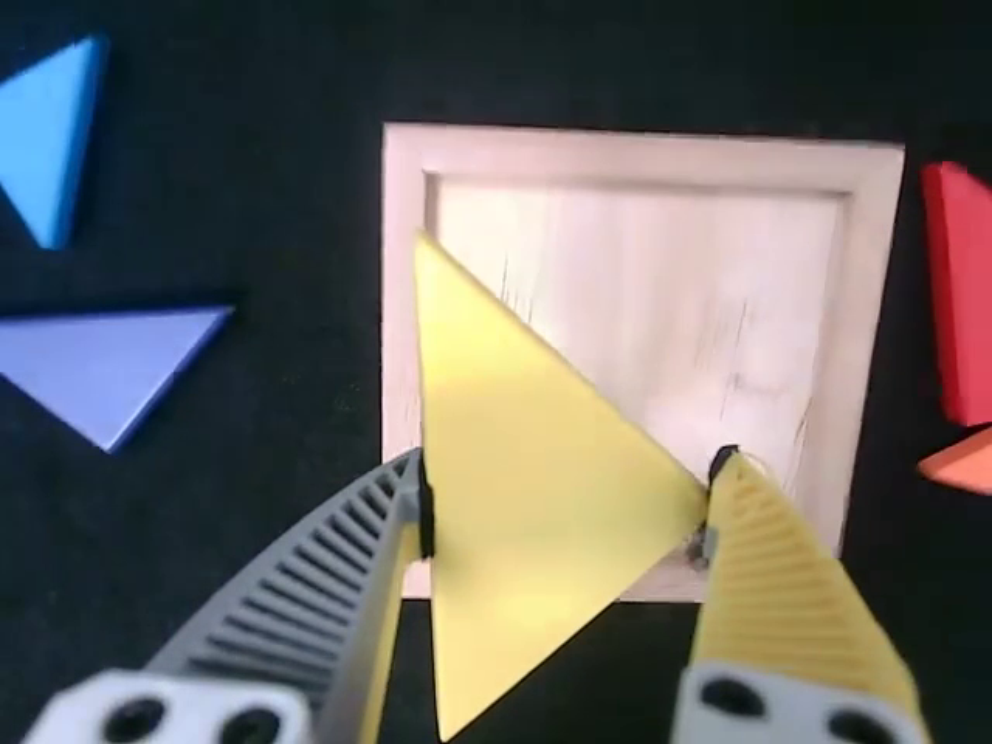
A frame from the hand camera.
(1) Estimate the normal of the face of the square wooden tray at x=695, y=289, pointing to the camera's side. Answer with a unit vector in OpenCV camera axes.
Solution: (0.03, 0.27, -0.96)
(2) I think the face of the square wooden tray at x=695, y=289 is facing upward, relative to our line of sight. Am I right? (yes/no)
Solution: No
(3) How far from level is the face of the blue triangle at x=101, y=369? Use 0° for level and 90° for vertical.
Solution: 1°
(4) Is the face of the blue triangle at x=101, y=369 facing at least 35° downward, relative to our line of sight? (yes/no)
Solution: No
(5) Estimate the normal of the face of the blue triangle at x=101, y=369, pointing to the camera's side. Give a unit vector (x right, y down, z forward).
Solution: (0.06, 0.26, -0.96)
